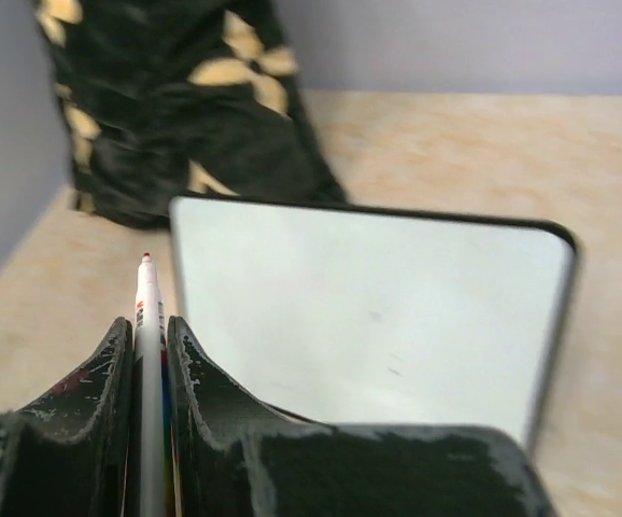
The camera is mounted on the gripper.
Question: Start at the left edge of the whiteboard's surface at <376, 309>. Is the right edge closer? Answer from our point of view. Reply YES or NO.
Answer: YES

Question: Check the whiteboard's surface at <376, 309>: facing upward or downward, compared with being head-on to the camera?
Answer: down

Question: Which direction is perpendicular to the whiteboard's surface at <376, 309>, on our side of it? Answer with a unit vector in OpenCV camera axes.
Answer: (-0.39, 0.36, -0.85)

